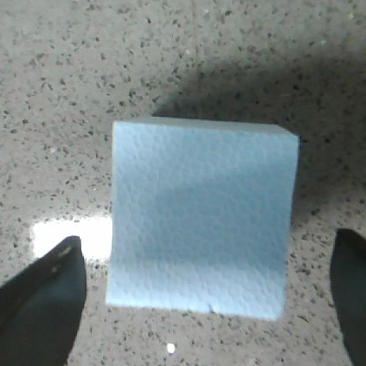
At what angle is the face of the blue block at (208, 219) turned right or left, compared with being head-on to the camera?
2° left.
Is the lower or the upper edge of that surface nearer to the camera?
Upper.
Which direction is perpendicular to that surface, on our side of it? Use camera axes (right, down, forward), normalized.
(-0.09, 0.16, -0.98)
